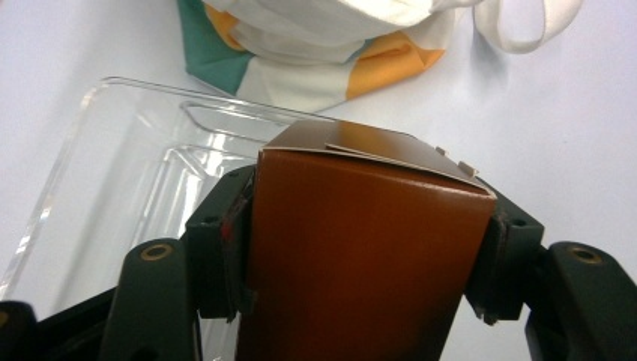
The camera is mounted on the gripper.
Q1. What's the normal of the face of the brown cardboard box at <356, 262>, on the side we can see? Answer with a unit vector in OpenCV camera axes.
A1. (-0.05, 0.24, -0.97)

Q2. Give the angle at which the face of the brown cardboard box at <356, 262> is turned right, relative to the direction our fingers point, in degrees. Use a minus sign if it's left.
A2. -3

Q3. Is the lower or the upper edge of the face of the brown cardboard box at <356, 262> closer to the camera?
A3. The upper edge.

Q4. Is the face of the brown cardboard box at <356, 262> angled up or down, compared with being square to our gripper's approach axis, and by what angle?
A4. Up by 4 deg.

